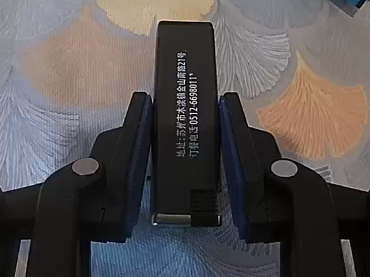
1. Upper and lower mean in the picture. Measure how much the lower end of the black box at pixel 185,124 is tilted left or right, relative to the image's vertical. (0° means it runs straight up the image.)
1 degree left.
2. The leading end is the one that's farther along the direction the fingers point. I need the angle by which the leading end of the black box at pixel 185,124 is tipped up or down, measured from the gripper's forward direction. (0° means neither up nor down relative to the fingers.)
37 degrees up.
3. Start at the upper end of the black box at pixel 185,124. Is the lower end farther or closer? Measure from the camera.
Closer.
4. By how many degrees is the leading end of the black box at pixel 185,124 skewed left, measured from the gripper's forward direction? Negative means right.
-2
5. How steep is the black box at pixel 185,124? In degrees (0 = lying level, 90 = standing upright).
0 degrees.
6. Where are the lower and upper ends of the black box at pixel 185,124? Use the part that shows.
183,226 and 188,21
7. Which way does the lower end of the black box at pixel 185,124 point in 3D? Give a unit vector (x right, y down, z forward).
x=-0.02, y=0.95, z=-0.30
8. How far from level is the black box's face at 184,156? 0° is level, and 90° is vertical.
6 degrees.
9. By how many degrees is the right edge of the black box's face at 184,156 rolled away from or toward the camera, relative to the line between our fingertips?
1 degree away from the camera.
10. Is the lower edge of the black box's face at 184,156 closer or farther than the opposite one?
Closer.
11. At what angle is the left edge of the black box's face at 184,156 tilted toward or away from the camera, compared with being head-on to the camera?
2 degrees toward the camera.
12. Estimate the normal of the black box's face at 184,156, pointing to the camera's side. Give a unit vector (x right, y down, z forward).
x=0.03, y=-0.28, z=-0.96
